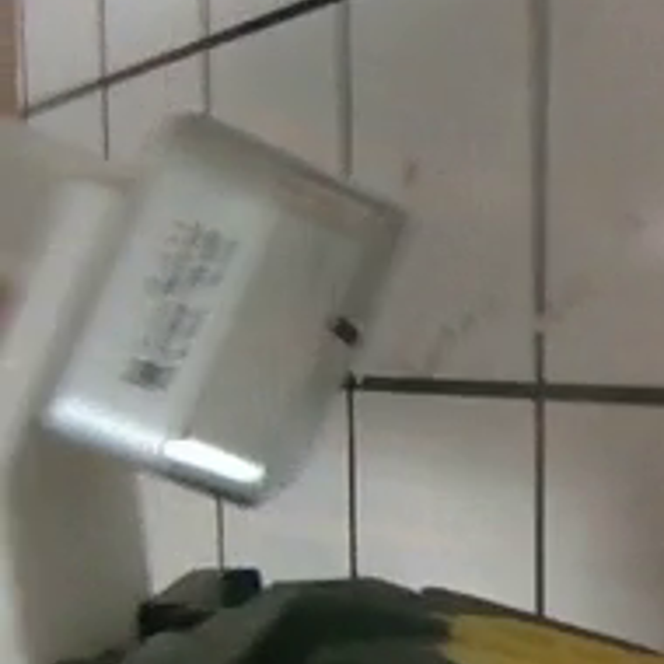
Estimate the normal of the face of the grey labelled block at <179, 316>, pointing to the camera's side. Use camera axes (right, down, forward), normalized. x=-0.26, y=-0.09, z=-0.96
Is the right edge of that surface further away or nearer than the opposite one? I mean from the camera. Nearer
